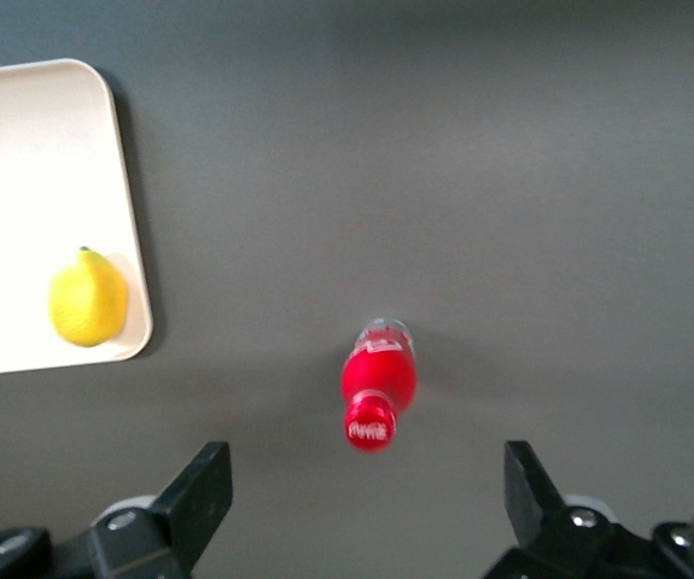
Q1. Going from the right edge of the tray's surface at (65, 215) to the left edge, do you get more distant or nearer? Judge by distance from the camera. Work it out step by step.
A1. Normal (right, down, forward): [-0.12, 0.10, -0.99]
Result: more distant

